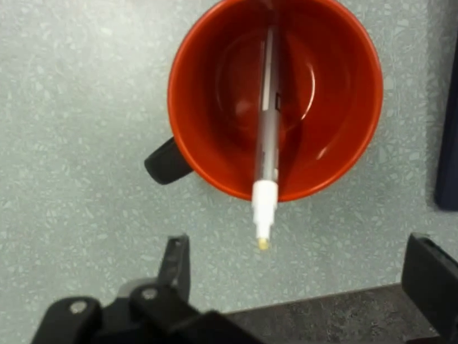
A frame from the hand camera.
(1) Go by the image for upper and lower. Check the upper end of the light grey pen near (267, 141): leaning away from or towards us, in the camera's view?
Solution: Away from us
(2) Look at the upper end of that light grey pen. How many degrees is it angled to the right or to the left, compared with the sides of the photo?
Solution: To the right by 3°
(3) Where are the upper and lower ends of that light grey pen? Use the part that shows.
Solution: (273, 23) and (262, 249)
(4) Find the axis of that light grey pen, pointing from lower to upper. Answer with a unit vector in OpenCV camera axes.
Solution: (0.08, -0.87, 0.49)
